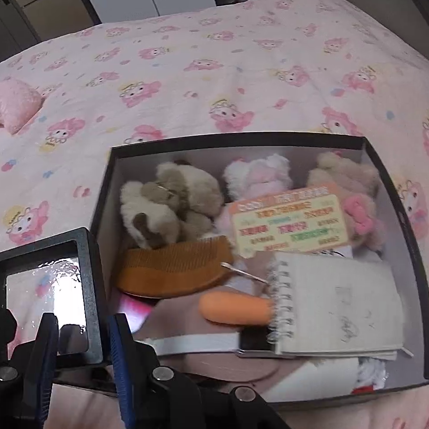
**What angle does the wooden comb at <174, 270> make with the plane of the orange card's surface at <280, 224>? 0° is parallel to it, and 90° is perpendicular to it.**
20 degrees

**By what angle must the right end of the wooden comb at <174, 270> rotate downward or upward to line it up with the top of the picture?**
turn it down by 10 degrees

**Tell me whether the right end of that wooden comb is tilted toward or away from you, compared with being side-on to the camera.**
toward

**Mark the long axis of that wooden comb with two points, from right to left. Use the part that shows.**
<233, 260> and <114, 280>

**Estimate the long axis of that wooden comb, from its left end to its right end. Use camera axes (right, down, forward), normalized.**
[0.91, -0.26, -0.33]

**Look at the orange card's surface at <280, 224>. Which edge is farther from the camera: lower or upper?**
upper

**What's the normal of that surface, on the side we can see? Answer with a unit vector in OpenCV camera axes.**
[-0.05, -0.29, -0.96]

